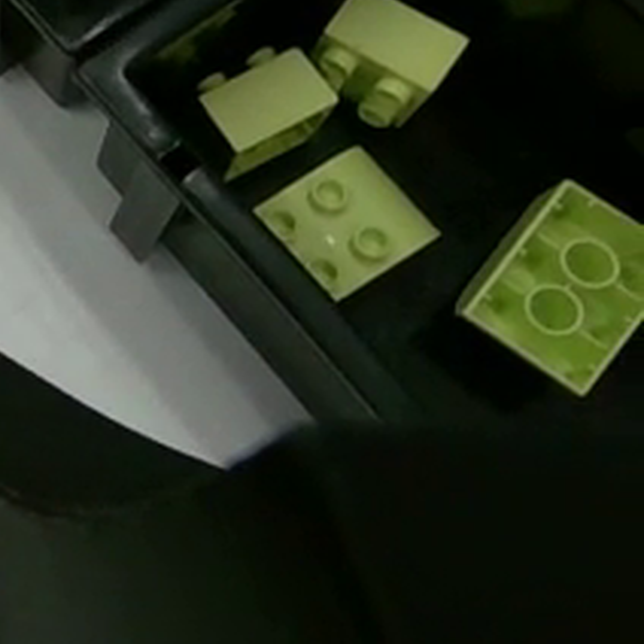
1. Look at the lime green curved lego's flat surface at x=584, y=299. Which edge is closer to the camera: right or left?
left
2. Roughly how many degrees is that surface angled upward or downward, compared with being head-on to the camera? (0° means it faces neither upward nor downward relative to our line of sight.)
up by 14°
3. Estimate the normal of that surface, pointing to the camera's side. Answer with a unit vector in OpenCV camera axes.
x=0.20, y=-0.20, z=-0.96
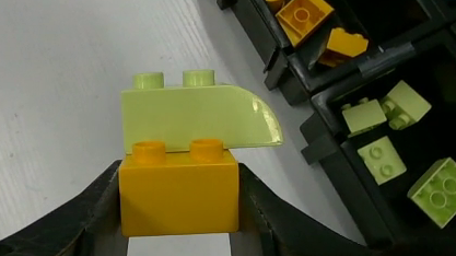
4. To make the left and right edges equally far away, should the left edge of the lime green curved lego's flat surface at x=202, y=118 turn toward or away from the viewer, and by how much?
turn it away from the viewer by 4°
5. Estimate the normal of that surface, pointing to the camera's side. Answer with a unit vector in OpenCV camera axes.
x=0.13, y=0.09, z=-0.99
